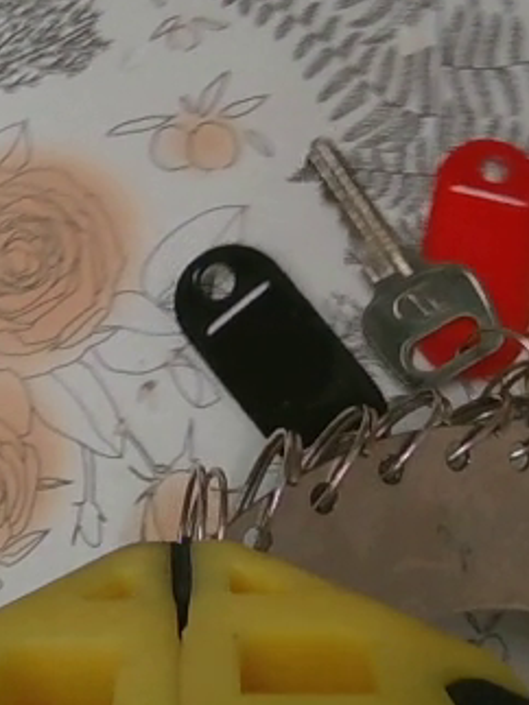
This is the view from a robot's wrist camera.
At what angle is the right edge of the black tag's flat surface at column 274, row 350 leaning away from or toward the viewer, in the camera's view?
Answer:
away by 6°
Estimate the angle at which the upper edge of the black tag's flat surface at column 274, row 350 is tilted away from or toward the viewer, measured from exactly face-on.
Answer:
away by 8°
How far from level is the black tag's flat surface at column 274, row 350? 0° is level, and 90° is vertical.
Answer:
5°
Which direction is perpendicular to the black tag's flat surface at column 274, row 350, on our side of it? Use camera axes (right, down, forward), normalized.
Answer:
[0.10, -0.13, -0.99]
